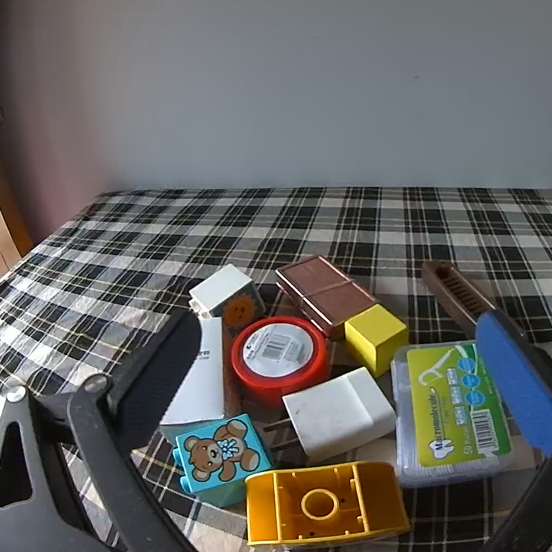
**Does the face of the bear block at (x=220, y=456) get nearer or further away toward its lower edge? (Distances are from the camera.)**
Nearer.

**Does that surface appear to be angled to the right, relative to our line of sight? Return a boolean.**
False

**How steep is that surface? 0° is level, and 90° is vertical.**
1 deg.

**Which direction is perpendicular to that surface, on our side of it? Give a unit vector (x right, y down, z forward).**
(-0.16, -0.77, -0.62)

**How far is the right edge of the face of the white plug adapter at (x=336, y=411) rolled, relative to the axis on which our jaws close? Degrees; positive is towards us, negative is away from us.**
5

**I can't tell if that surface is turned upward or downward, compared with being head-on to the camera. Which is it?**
Up.

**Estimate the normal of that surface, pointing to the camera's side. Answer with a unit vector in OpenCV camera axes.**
(-0.18, -0.75, -0.63)

